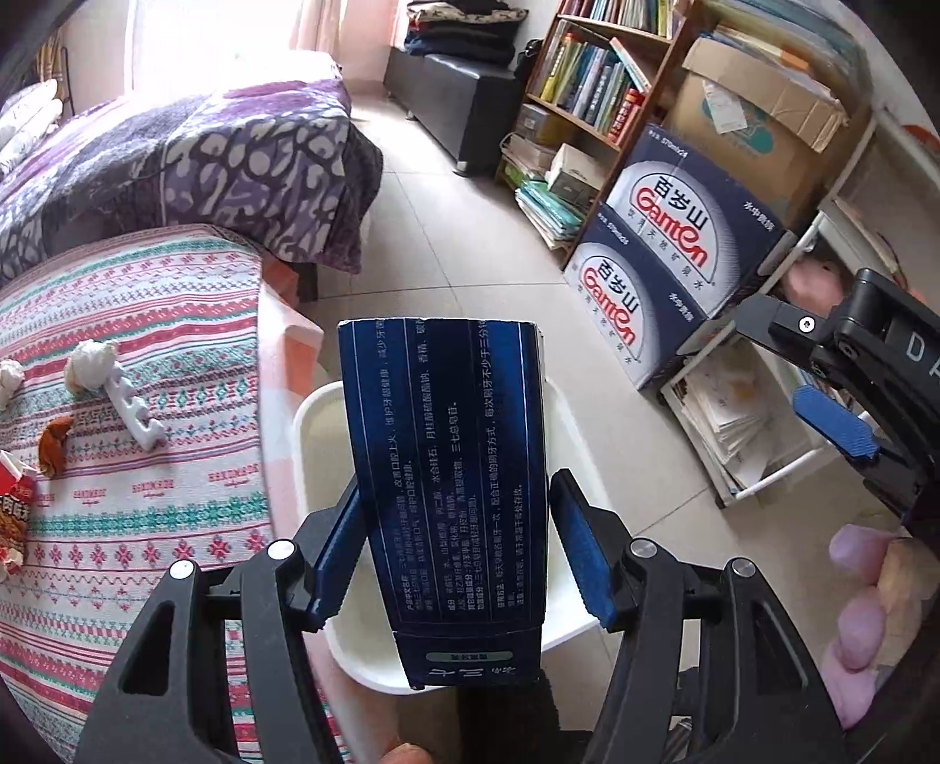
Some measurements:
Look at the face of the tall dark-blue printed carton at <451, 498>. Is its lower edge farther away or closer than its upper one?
farther away
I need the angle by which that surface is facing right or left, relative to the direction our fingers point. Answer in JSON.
{"direction": "left", "degrees": 1}
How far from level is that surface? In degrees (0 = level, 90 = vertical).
40°
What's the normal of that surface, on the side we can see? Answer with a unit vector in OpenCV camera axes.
x=0.02, y=0.07, z=-1.00
